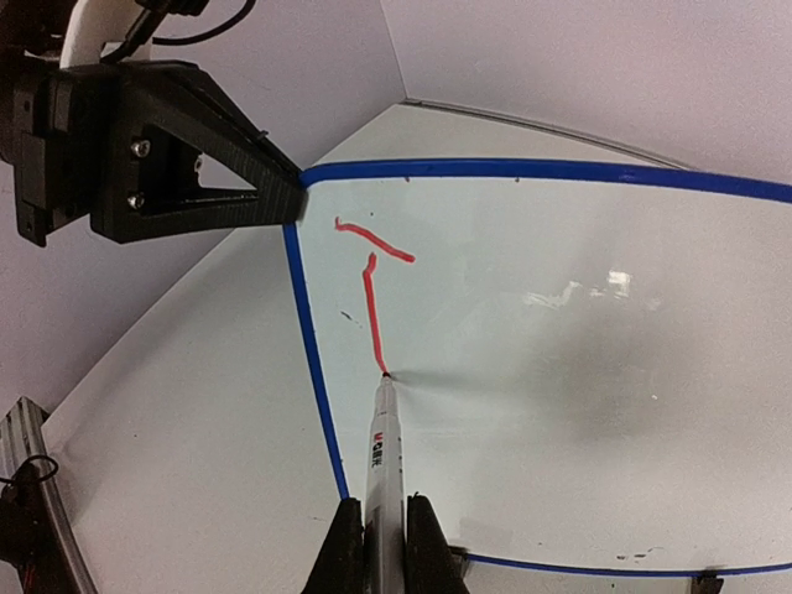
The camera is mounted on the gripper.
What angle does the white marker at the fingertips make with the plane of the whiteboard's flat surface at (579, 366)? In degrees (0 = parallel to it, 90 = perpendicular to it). 64°
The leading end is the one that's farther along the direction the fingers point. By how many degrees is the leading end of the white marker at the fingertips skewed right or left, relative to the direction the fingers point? 1° right
